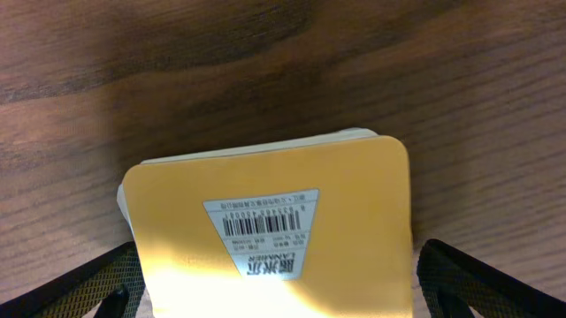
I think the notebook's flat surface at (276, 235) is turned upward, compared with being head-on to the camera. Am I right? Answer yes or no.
No.
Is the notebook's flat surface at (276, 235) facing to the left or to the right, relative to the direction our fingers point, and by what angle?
Left by 1°.
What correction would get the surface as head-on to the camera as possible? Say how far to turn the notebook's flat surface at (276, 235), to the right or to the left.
Turn it right by 3°.
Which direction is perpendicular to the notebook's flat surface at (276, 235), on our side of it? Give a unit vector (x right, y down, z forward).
x=-0.02, y=0.21, z=-0.98
